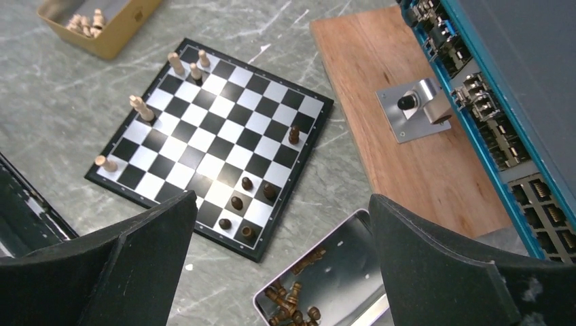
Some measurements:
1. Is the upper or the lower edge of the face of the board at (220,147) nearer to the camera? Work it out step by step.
Normal (right, down, forward): x=0.04, y=-0.31, z=-0.95
Result: The lower edge.
